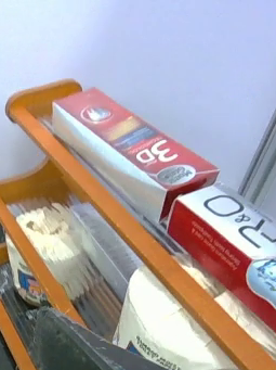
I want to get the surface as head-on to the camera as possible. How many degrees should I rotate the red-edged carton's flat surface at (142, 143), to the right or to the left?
turn it 8 degrees left
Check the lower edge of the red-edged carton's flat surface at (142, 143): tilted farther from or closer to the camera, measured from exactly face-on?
closer
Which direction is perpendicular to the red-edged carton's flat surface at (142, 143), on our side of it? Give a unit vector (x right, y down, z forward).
(0.09, -0.77, -0.63)
